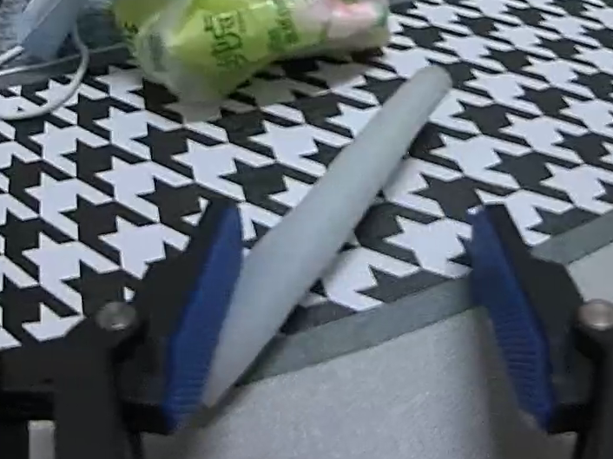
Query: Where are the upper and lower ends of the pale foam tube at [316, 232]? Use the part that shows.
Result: [437, 65] and [192, 394]
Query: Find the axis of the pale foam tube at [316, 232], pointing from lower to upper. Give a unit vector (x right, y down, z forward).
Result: [0.54, -0.72, 0.43]
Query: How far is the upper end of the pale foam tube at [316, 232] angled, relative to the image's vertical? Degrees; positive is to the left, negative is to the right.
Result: -37
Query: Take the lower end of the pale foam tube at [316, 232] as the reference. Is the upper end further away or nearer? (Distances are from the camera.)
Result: Further away.
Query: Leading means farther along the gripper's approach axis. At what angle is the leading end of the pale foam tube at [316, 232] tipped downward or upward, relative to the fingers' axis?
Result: Upward by 25°.
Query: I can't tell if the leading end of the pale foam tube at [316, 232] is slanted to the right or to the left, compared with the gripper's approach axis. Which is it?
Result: To the right.
